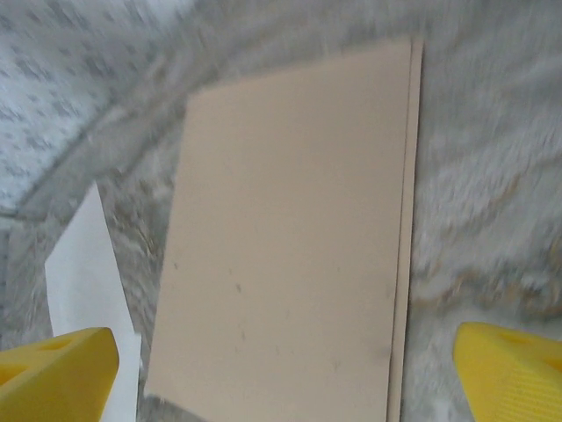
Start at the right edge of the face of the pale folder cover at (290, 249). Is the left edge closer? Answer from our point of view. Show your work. Normal (right, down, forward): x=-0.60, y=-0.17, z=-0.78
Result: no
